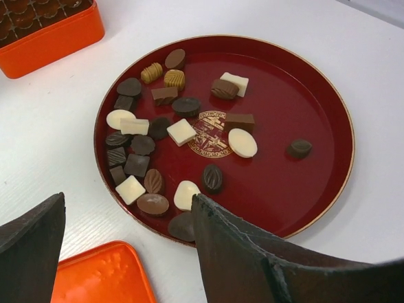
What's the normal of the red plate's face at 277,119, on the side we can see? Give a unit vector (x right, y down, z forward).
(0.06, -0.47, -0.88)

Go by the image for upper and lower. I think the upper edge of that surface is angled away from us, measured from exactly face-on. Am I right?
yes

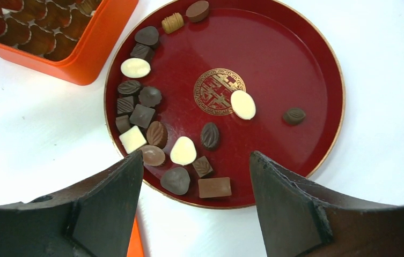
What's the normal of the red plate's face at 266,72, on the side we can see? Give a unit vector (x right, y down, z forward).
(-0.06, -0.29, -0.95)

